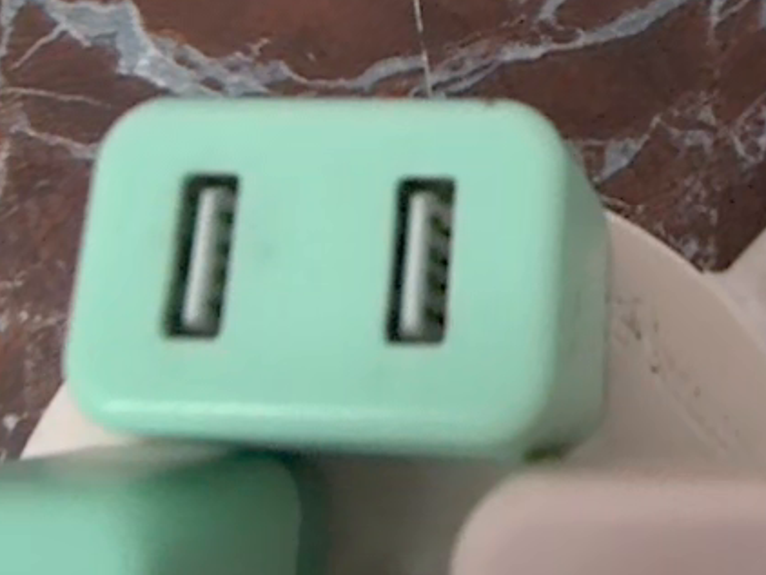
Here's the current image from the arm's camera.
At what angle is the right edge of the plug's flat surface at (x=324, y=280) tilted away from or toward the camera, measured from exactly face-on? 19 degrees toward
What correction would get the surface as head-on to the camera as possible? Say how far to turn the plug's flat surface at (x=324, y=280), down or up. Turn it 7 degrees down
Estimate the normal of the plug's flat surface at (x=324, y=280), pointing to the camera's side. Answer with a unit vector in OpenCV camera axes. [-0.28, -0.12, -0.95]
